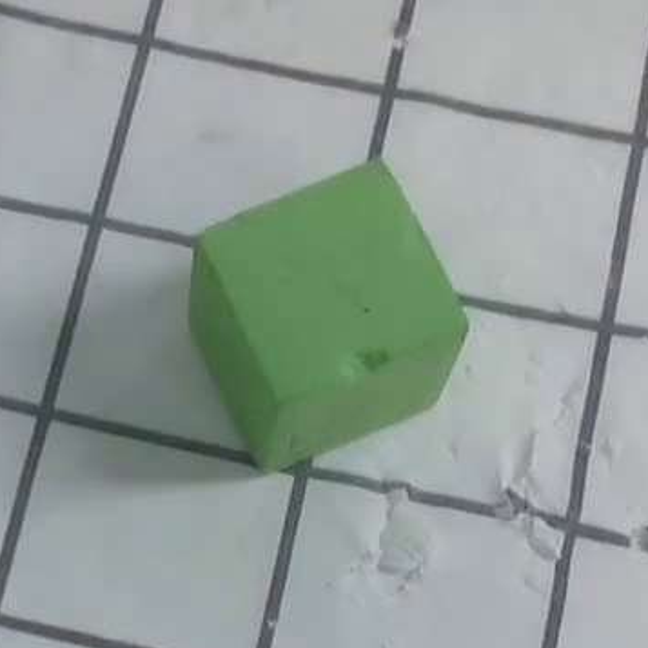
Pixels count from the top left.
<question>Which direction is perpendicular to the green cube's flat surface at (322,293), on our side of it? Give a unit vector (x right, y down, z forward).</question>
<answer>[0.11, -0.42, -0.90]</answer>
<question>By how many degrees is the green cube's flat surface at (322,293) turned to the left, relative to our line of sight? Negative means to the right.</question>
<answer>-7</answer>
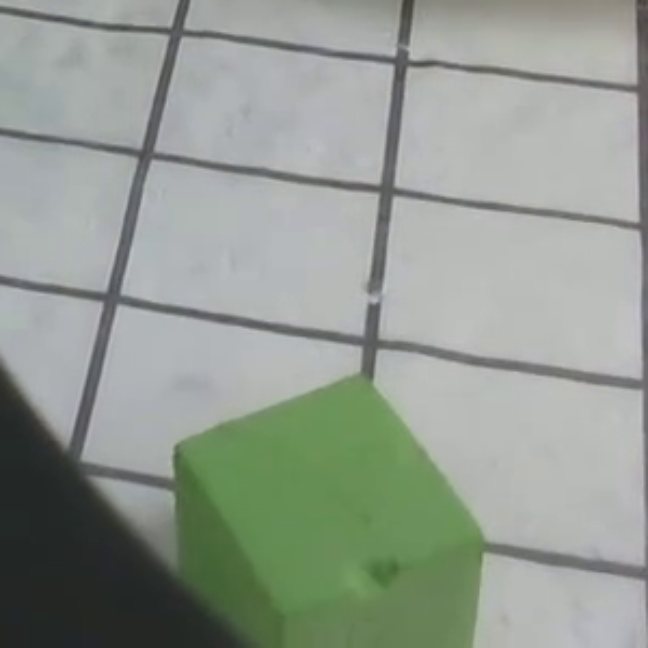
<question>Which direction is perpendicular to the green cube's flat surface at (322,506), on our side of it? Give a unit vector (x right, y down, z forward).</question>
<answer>[0.05, -0.64, -0.77]</answer>
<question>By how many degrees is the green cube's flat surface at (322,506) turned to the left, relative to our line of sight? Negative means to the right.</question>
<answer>-4</answer>
